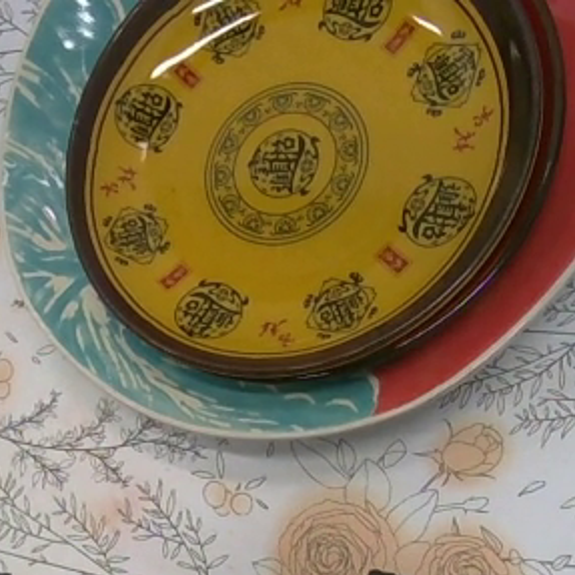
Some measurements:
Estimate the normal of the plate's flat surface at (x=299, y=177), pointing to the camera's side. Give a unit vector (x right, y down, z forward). [-0.26, -0.31, -0.91]
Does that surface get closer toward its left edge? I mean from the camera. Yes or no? No.
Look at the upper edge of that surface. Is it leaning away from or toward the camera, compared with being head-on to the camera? Away from the camera.
